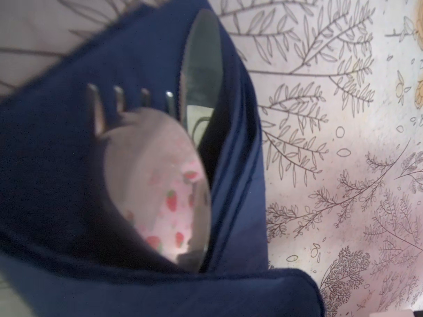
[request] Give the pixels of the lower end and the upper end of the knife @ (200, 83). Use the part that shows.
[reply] (191, 146) and (210, 10)
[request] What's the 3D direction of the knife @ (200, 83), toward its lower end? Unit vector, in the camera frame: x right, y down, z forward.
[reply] (-0.20, 0.97, 0.10)
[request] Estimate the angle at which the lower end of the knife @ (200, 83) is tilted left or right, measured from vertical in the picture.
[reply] 8° left
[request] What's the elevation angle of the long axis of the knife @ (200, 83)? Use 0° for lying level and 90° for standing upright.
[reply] 1°
